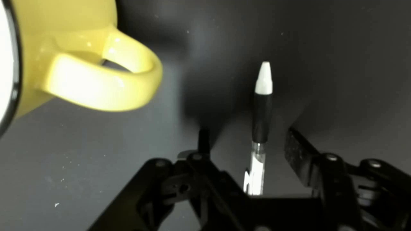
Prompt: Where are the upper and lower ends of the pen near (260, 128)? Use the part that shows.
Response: (267, 61) and (254, 195)

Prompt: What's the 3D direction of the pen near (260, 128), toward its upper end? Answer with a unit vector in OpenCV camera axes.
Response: [-0.02, -0.89, -0.45]

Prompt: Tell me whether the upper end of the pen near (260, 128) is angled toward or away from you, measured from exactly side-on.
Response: toward

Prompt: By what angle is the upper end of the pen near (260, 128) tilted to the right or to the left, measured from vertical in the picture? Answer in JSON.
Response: {"direction": "right", "degrees": 6}

